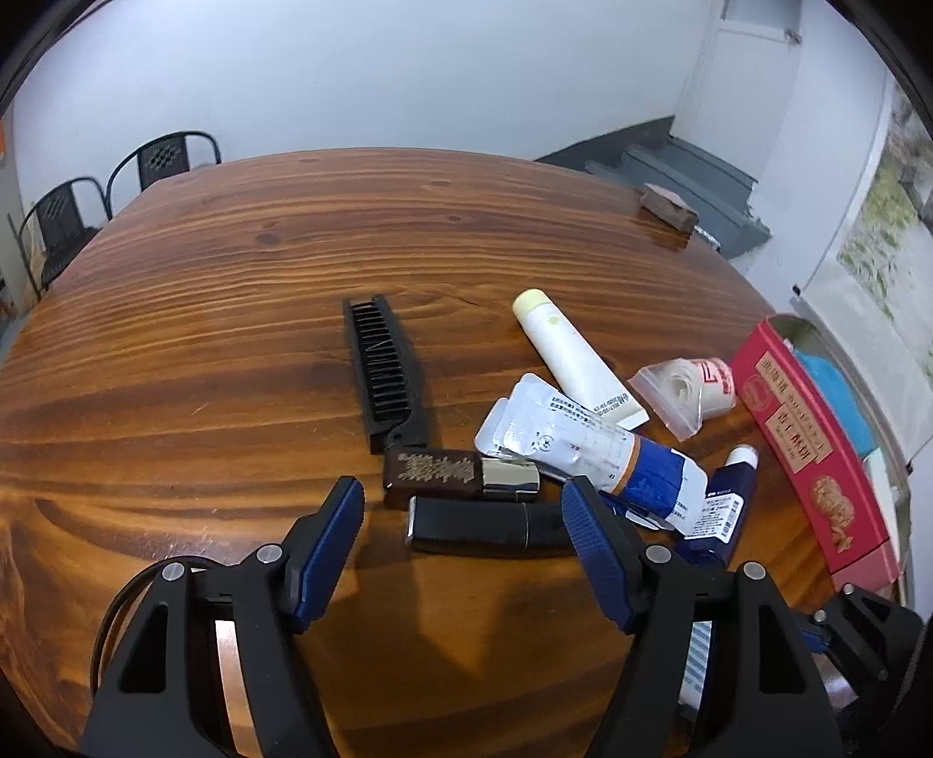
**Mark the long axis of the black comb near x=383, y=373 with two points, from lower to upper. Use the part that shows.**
x=401, y=452 and x=367, y=294

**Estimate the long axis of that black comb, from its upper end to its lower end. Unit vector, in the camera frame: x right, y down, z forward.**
[0.31, 0.75, -0.59]

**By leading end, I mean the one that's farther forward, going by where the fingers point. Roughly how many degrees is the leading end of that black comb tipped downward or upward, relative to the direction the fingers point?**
up by 38 degrees

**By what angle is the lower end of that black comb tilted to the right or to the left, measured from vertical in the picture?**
right by 12 degrees

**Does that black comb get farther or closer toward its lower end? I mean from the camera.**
closer

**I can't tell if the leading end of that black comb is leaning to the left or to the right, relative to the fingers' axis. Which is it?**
left

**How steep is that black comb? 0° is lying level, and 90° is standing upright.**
0 degrees

